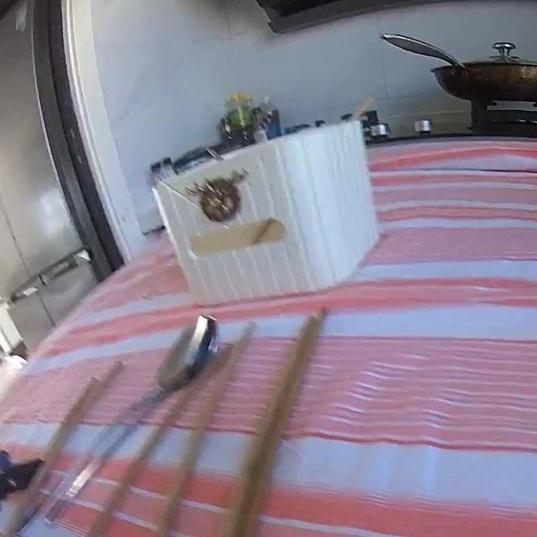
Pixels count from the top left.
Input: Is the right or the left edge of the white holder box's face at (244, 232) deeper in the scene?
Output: left
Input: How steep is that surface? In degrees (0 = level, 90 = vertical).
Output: 90°
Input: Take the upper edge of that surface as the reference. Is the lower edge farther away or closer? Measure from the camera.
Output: farther away
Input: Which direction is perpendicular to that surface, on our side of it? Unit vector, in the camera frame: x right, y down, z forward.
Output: x=-0.45, y=0.45, z=-0.77
